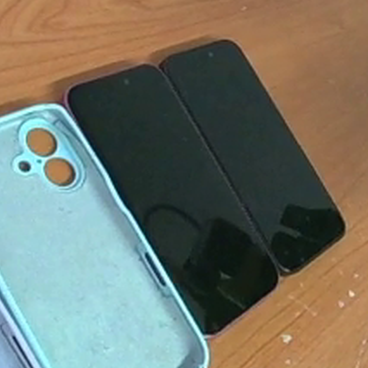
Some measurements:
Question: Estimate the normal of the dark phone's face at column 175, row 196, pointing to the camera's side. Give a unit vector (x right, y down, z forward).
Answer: [0.53, -0.38, -0.76]

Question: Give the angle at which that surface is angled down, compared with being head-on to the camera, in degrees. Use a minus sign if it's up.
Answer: -25

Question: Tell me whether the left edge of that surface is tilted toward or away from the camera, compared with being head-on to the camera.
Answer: toward

